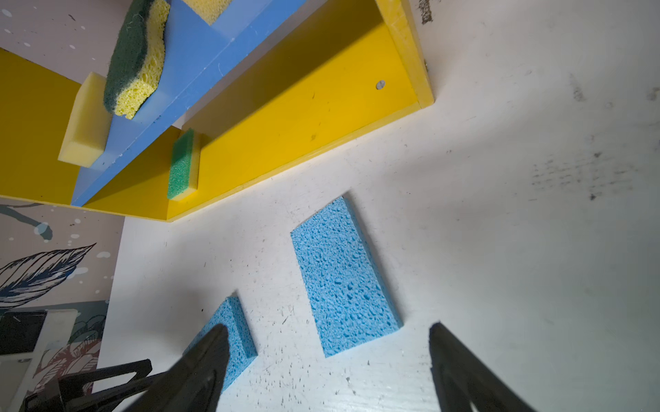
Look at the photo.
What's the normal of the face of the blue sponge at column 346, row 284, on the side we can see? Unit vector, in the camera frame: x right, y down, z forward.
[-0.56, -0.21, -0.80]
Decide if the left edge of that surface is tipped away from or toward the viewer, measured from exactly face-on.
Away
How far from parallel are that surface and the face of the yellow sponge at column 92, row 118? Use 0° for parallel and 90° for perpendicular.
89°
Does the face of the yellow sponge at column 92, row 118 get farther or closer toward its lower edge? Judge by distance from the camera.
Closer
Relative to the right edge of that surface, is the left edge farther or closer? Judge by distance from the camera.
Closer
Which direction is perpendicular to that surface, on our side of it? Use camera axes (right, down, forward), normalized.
[0.81, -0.20, -0.54]
